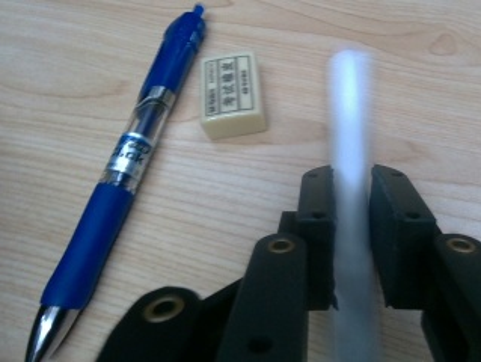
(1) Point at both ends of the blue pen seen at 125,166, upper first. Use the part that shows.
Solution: 199,4 and 37,361
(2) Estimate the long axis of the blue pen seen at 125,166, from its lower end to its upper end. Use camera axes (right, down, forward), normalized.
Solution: x=0.23, y=-0.89, z=0.39
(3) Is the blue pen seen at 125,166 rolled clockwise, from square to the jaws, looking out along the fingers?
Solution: Yep
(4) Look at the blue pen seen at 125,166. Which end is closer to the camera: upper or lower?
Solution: The lower end
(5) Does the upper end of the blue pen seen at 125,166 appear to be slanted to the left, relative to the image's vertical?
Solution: Nope
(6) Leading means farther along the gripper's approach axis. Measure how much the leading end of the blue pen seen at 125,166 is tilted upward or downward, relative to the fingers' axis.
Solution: 46 degrees upward
